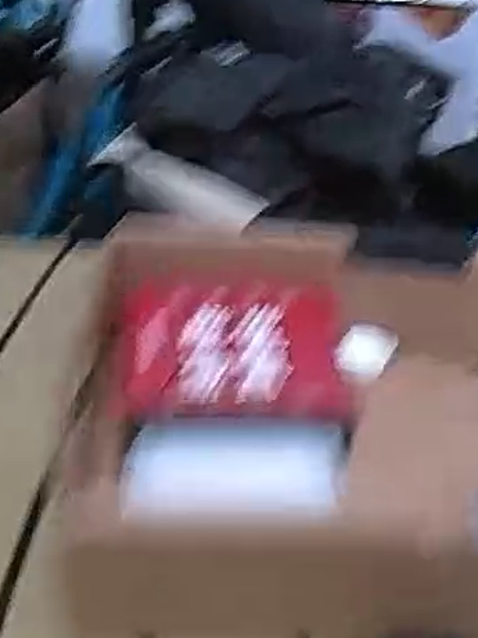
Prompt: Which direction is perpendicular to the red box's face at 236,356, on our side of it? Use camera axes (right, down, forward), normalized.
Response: (0.11, -0.83, -0.54)

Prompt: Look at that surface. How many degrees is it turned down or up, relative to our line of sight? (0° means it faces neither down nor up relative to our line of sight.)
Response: up by 54 deg

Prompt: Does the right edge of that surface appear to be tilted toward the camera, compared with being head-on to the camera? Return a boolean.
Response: false

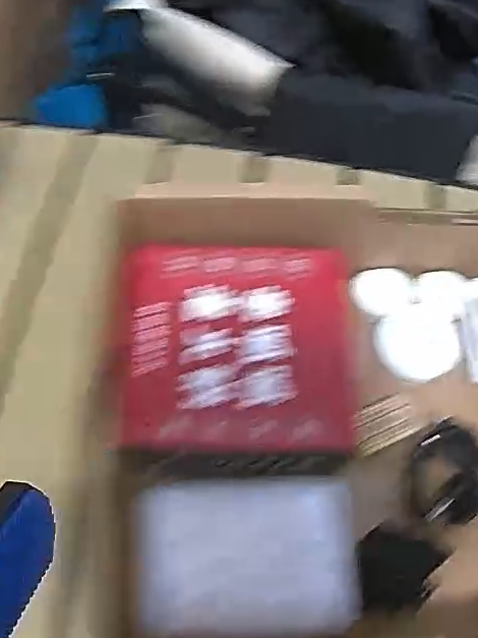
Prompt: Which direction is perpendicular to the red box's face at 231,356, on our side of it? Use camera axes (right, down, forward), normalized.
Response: (0.06, -0.47, -0.88)

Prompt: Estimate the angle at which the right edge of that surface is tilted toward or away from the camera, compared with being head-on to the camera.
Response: away from the camera by 3 deg

